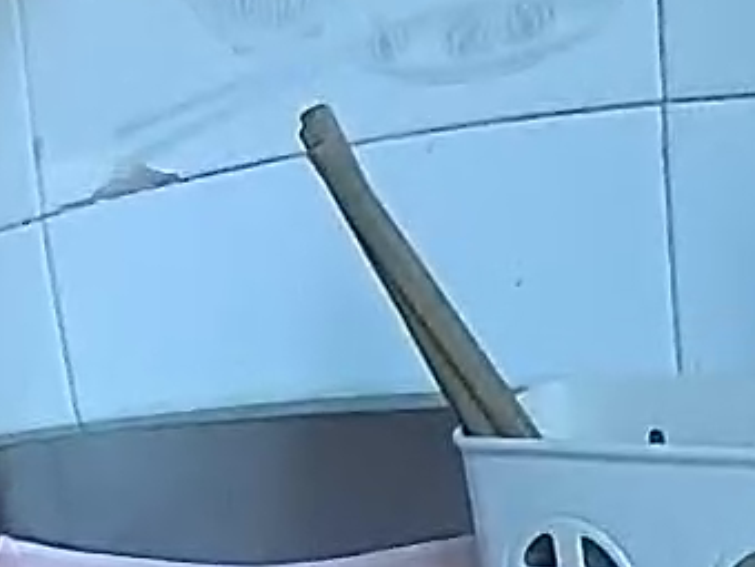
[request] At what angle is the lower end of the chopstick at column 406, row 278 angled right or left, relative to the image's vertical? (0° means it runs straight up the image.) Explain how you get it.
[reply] Ends: lower column 511, row 447; upper column 303, row 110
Result: Right by 32 degrees.
